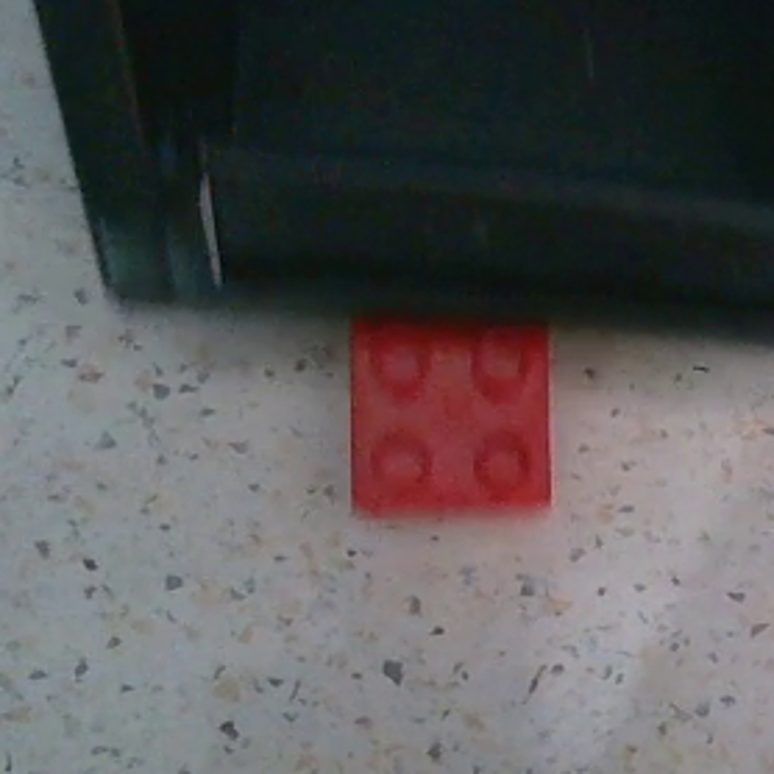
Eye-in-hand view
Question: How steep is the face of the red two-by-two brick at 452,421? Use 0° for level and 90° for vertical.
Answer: 4°

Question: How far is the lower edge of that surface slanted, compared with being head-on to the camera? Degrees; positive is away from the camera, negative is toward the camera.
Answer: -3

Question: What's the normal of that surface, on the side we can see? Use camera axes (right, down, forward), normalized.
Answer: (-0.01, -0.09, -1.00)

